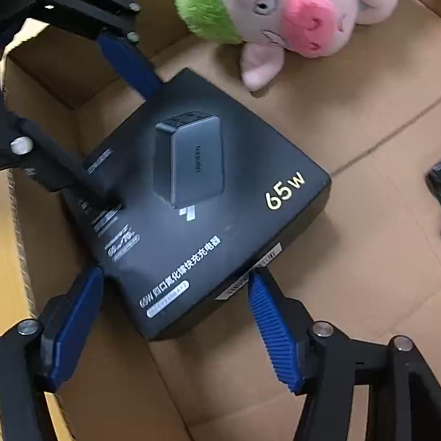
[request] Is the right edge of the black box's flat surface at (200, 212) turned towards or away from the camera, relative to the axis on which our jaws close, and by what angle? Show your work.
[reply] Normal (right, down, forward): x=-0.23, y=-0.26, z=-0.94
Line between the fingertips: x=0.99, y=0.00, z=0.15
Result: Towards the camera by 22 deg
